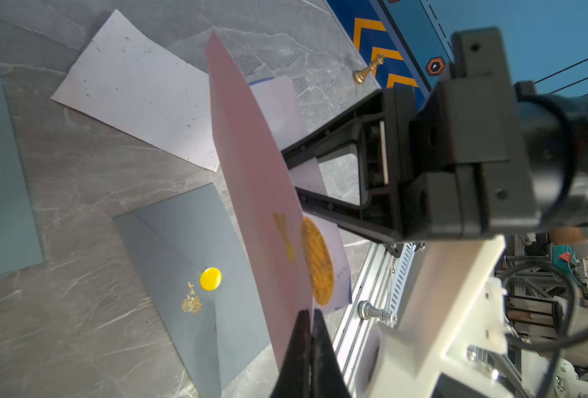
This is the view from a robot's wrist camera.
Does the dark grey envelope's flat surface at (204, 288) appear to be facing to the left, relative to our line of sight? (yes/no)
No.

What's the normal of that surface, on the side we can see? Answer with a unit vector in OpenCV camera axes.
(0.54, -0.19, -0.82)

